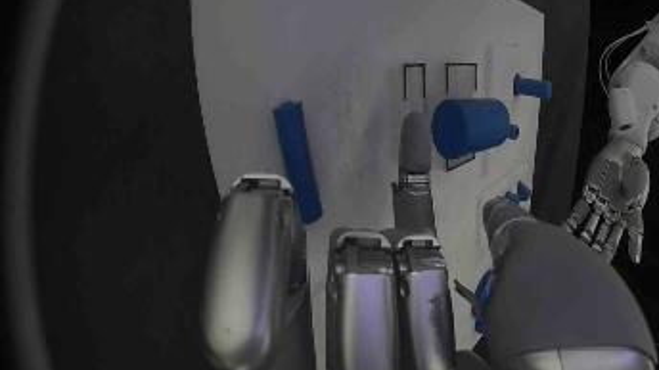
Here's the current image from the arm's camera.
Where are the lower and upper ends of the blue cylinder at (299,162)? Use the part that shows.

(316,220) and (285,102)

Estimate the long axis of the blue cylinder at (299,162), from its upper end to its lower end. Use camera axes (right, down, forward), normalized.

[0.29, 0.89, 0.35]

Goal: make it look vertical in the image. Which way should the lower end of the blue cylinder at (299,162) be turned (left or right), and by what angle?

turn it left by 15 degrees

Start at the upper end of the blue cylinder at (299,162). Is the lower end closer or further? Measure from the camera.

further

